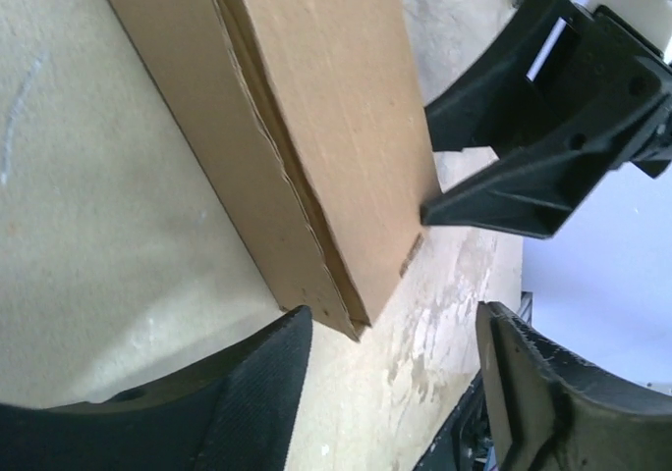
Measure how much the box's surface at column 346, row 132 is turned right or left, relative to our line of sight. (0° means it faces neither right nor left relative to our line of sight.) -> 54 degrees right
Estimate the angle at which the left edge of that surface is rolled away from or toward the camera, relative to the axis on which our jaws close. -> 63 degrees toward the camera
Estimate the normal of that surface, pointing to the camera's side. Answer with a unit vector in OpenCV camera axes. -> x=0.79, y=0.07, z=-0.61
